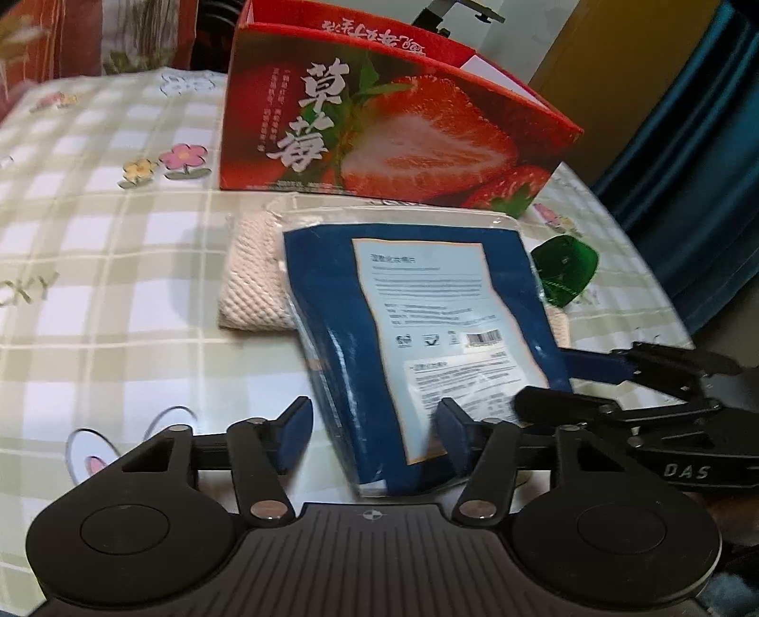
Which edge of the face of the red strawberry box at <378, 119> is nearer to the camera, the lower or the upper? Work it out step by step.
Normal (right, down, forward): x=0.26, y=0.82, z=-0.51
Result: Upper.
